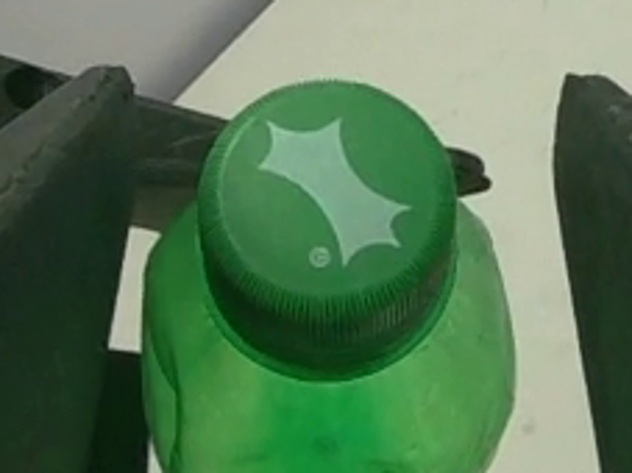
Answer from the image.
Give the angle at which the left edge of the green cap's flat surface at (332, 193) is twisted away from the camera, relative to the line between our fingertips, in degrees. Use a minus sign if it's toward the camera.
-1
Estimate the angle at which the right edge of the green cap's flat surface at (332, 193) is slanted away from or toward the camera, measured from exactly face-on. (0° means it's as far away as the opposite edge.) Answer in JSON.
{"direction": "none", "degrees": 0}
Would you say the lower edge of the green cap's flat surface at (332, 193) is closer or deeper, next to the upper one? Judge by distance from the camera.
closer
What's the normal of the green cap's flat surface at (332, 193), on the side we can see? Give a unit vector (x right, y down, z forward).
x=-0.02, y=-0.20, z=-0.98
